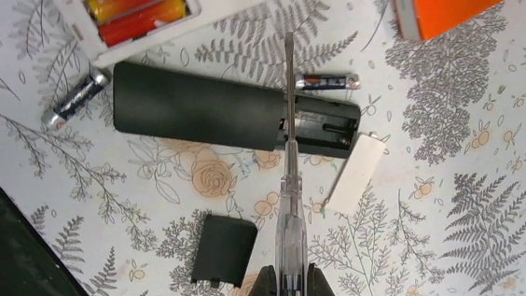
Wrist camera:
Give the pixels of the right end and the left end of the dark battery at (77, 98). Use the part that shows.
(106, 71) and (47, 126)
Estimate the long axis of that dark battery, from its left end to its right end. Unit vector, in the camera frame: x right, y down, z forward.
(0.76, -0.65, -0.01)
